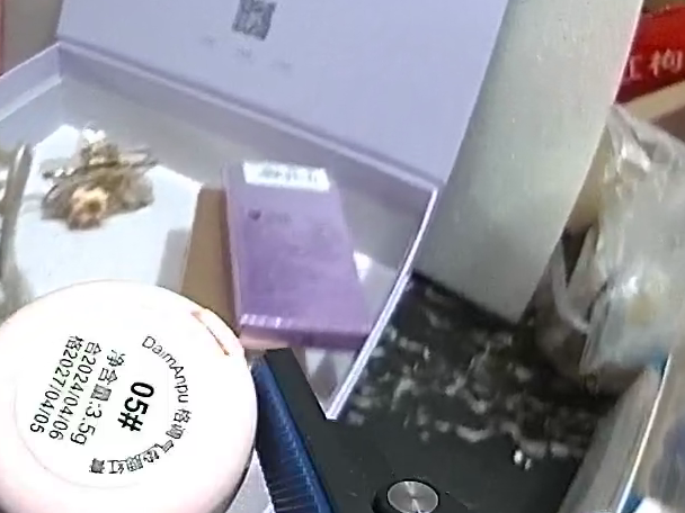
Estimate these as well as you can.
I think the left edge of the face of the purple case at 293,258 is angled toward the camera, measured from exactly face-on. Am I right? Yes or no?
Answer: Yes.
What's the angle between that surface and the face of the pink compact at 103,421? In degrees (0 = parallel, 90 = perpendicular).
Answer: 12°.
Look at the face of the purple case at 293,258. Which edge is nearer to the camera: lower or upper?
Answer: Lower.
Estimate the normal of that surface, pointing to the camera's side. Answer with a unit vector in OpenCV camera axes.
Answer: (0.31, -0.68, -0.66)
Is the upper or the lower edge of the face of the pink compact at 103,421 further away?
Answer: Upper.
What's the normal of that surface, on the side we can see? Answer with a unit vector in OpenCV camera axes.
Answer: (0.20, -0.56, -0.80)
